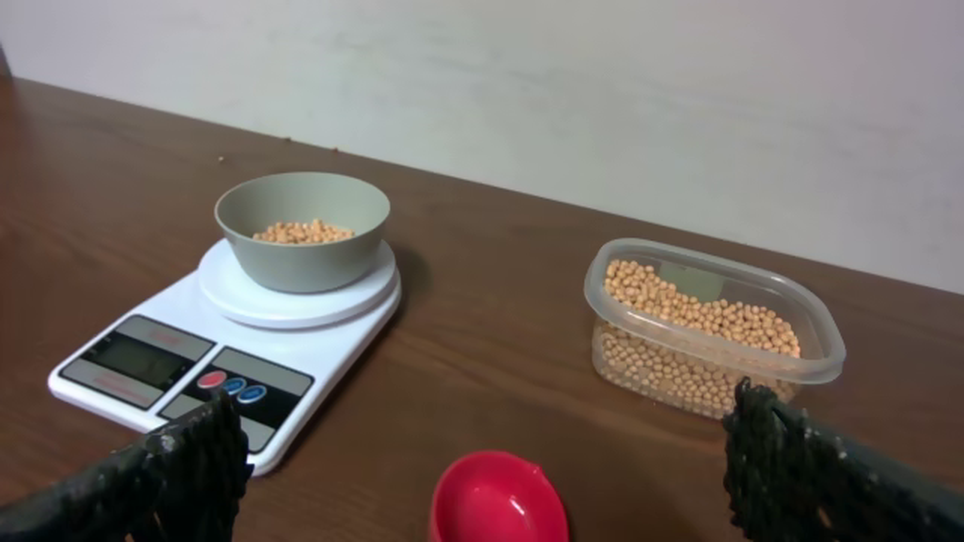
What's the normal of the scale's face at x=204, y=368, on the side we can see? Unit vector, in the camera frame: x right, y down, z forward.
(0.07, -0.79, -0.61)

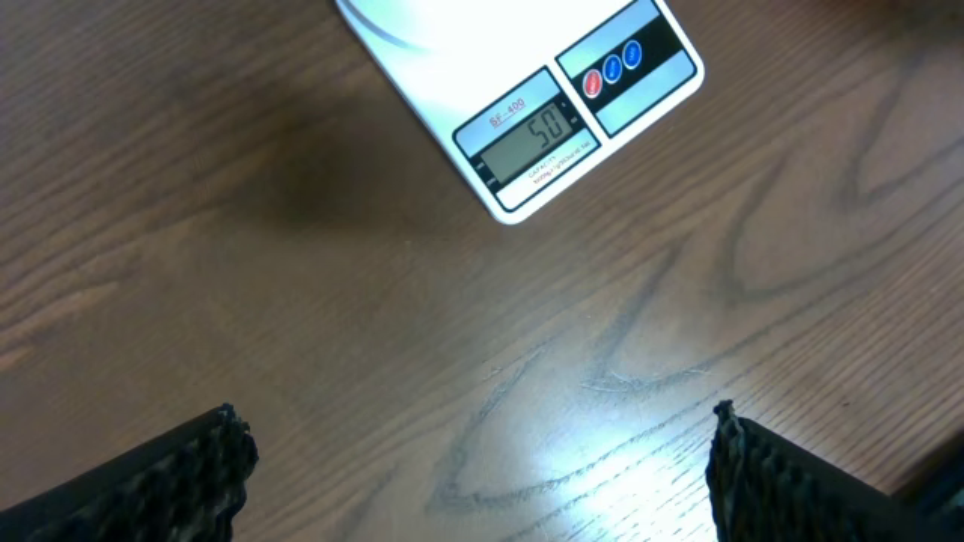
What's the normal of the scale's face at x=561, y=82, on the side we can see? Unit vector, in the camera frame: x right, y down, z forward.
(0.10, 0.04, -0.99)

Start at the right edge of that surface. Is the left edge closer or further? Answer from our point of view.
Closer.

